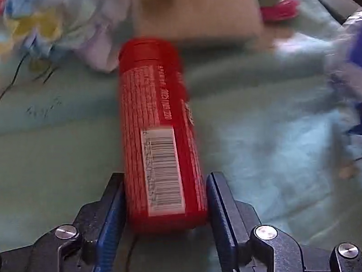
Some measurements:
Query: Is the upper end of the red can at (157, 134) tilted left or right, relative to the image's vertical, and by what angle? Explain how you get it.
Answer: Ends: upper (146, 37); lower (170, 231)
Result: Left by 7°
